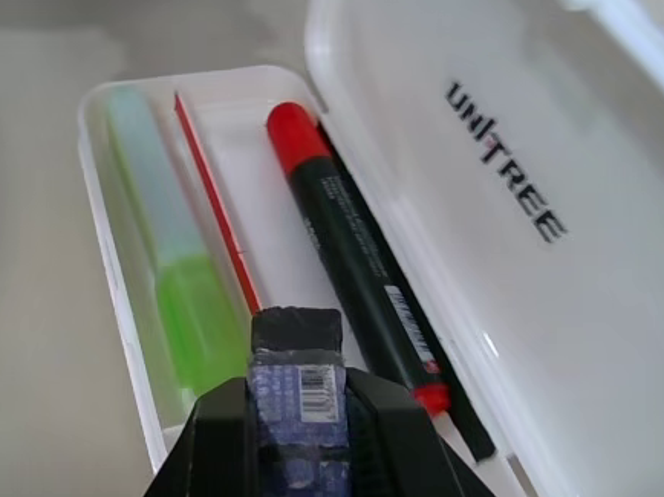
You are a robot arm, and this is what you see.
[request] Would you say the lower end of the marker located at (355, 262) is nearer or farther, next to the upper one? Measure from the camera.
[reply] Nearer
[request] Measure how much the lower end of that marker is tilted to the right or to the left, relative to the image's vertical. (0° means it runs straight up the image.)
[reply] Right by 25 deg
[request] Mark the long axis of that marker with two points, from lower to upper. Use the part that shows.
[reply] (426, 418) and (282, 103)
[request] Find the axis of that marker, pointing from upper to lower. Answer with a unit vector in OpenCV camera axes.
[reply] [0.35, 0.78, -0.51]
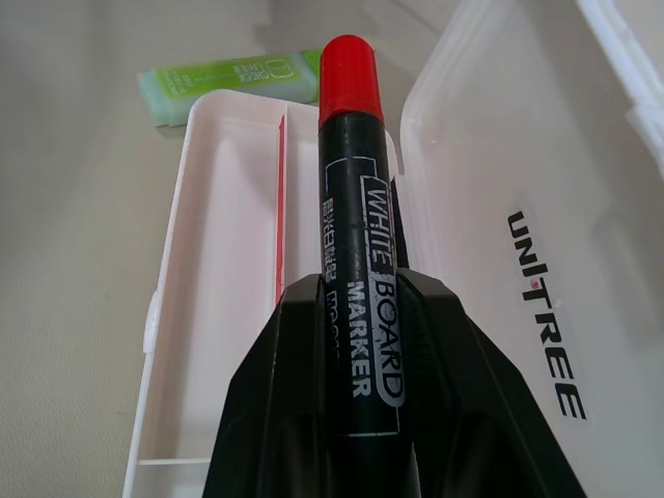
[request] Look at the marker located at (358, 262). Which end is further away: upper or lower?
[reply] Upper
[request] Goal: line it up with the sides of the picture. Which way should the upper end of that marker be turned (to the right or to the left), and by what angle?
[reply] Turn it right by 2 deg
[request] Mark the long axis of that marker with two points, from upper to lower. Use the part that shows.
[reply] (349, 35) and (367, 497)
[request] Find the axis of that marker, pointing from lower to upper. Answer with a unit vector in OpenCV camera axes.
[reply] [-0.01, -0.91, 0.40]
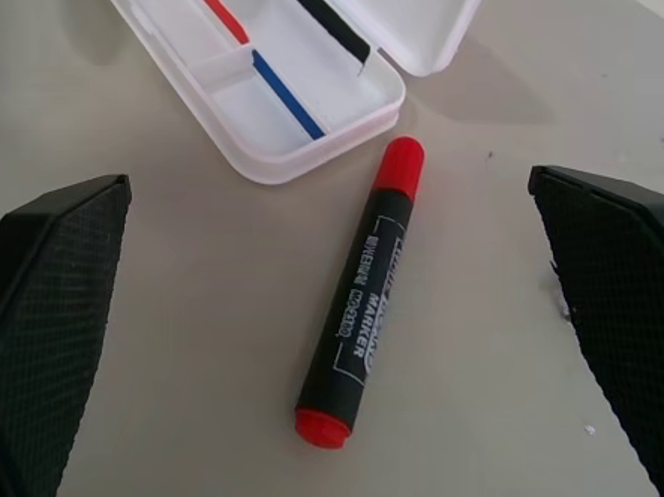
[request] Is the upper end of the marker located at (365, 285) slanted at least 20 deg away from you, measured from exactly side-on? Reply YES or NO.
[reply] YES
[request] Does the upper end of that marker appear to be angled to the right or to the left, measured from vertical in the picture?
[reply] Right
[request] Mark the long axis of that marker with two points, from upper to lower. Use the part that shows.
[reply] (409, 137) and (317, 446)
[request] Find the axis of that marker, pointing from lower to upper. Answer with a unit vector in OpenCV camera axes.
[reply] [0.30, -0.81, 0.51]
